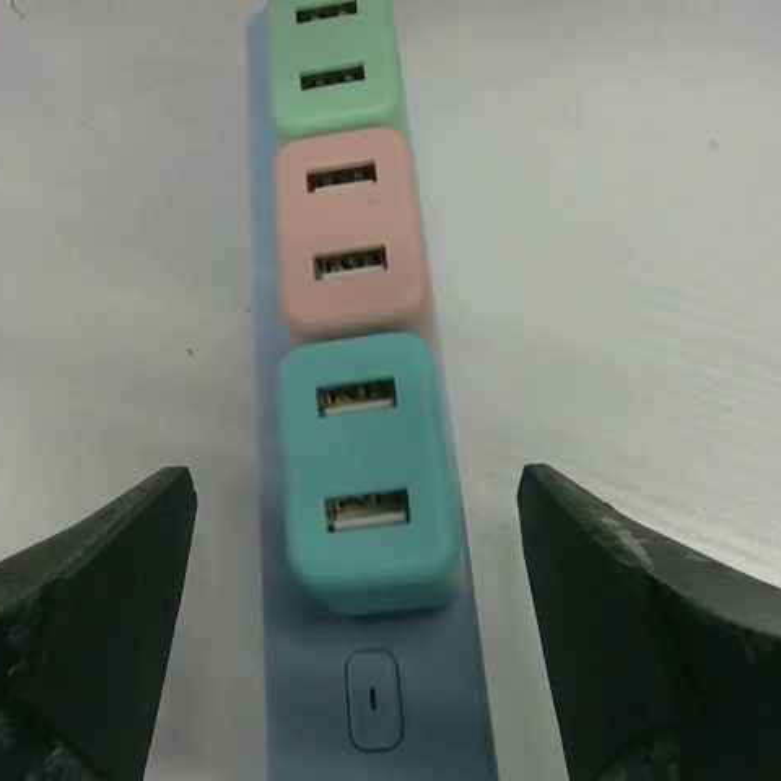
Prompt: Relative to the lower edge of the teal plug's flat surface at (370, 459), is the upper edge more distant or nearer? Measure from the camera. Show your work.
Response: Normal (right, down, forward): [-0.11, -0.36, -0.93]
Result: more distant

